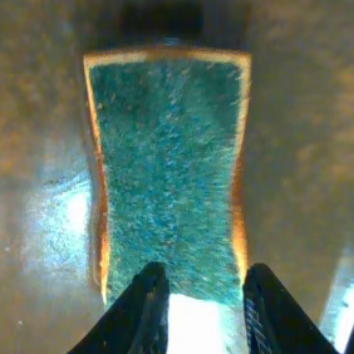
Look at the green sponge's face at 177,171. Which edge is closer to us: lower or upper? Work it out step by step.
Normal (right, down, forward): x=0.00, y=0.34, z=-0.94
Result: Upper.
